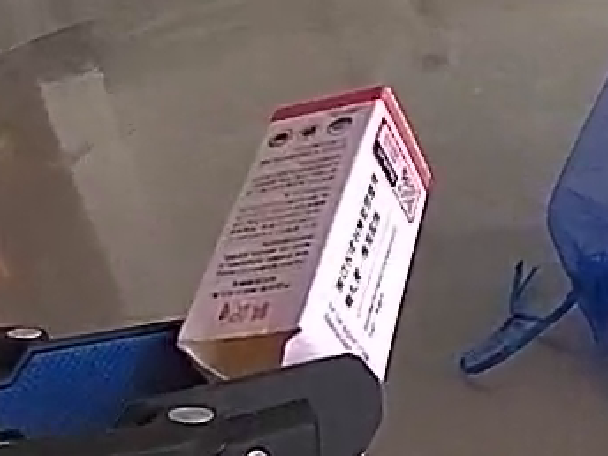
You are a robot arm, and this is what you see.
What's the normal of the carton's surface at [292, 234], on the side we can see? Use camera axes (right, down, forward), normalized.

x=-0.43, y=-0.69, z=-0.58

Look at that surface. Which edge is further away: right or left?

Left

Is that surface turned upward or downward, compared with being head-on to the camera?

Up

